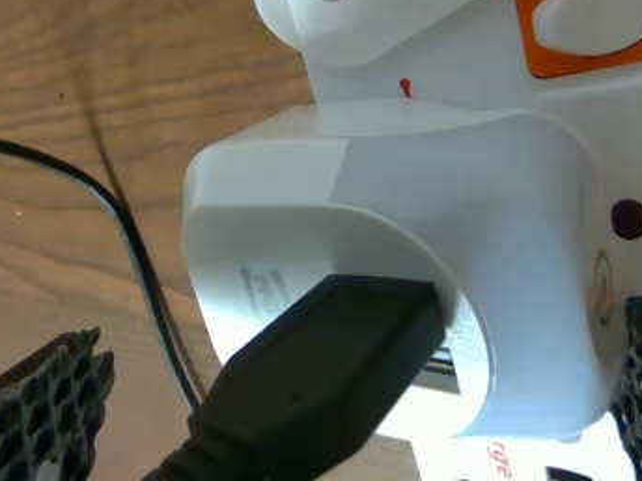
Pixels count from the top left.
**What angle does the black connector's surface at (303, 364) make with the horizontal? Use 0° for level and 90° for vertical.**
89°.

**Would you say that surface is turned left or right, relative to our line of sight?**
Left.

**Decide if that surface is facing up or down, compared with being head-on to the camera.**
Up.

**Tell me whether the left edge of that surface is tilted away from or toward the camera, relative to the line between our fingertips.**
Away from the camera.

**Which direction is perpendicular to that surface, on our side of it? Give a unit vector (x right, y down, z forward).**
(-0.20, -0.90, -0.39)

